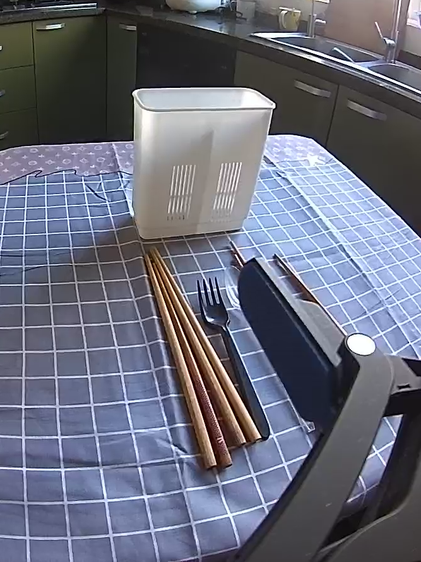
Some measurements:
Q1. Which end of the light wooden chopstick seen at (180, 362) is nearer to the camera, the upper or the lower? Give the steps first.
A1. Ends: upper (145, 254); lower (211, 467)
Axis, lower to upper (right, down, forward): (-0.34, -0.70, 0.62)
Result: Lower.

